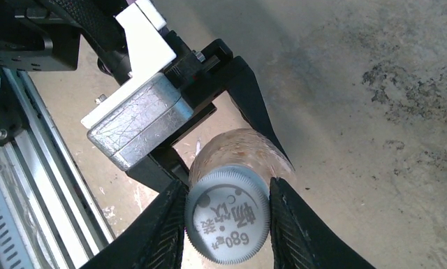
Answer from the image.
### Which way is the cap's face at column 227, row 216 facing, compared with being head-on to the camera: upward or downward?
Down.

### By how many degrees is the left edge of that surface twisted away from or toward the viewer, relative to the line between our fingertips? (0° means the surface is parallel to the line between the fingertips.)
Away by 1 degree.

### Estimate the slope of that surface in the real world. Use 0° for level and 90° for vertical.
12 degrees.

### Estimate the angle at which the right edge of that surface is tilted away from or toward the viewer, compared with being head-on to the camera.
Toward by 1 degree.

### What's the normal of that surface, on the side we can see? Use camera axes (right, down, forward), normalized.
[-0.03, 0.09, -0.99]

